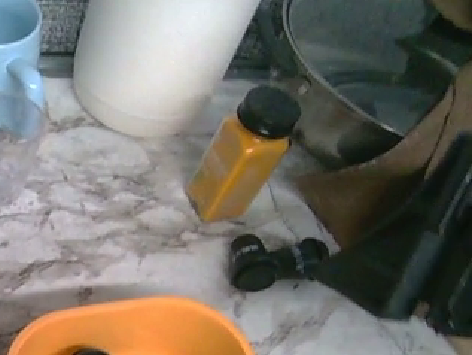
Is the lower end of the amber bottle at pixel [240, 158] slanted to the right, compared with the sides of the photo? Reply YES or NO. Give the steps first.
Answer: Ends: lower [203, 219]; upper [281, 90]
Result: NO
